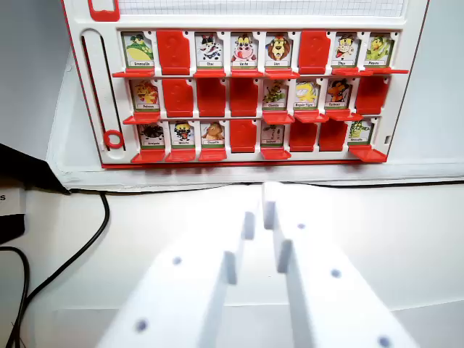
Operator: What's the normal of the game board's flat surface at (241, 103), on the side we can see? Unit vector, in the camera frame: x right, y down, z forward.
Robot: [0.06, 0.45, -0.89]
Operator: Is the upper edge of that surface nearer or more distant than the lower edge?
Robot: nearer
